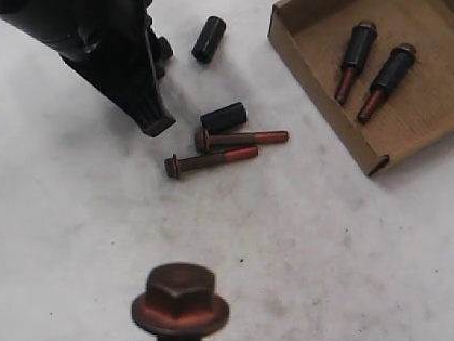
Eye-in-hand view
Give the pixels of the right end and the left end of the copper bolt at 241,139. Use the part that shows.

288,137 and 195,142

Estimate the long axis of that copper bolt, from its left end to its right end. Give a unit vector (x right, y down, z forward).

[0.98, -0.06, 0.19]

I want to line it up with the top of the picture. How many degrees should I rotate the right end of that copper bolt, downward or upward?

turn it down by 3°

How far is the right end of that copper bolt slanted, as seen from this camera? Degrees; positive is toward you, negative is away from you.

-13

